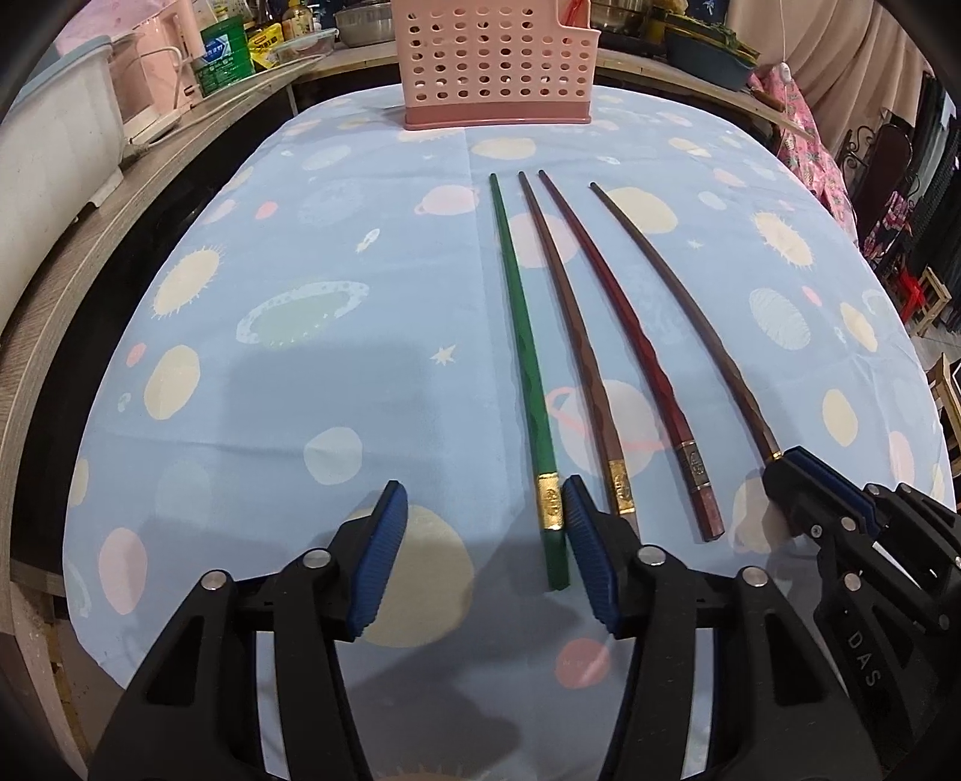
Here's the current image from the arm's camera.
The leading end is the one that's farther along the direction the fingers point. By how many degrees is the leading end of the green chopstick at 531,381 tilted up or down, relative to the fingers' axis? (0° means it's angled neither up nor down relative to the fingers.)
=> up by 45 degrees
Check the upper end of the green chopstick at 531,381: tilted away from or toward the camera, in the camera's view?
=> away
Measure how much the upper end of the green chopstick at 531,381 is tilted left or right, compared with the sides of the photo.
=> left by 9 degrees
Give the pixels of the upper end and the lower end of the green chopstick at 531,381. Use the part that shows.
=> 491,174 and 559,589
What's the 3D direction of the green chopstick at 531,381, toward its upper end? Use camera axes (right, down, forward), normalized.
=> (-0.07, -0.87, 0.49)
